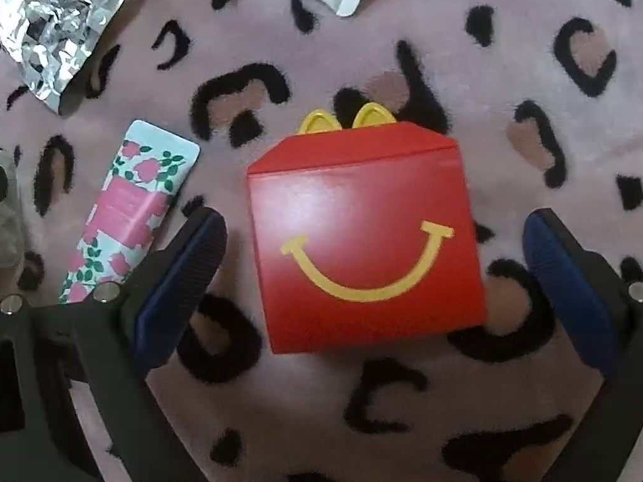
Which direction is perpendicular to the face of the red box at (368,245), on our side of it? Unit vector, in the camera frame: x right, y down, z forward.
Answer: x=-0.11, y=-0.07, z=-0.99
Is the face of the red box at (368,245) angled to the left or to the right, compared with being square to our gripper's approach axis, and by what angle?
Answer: Right by 1°.
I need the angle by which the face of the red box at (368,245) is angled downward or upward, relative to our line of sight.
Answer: Up by 3°.
